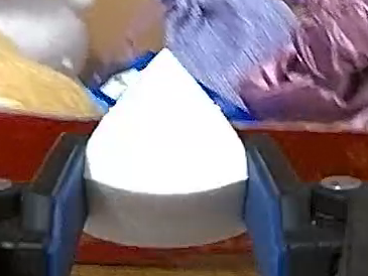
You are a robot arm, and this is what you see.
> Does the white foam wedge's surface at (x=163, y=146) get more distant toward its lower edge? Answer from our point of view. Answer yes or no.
No
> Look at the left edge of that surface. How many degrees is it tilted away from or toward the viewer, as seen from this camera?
Away from the viewer by 1°
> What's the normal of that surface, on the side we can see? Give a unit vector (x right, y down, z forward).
[0.00, -0.76, -0.65]
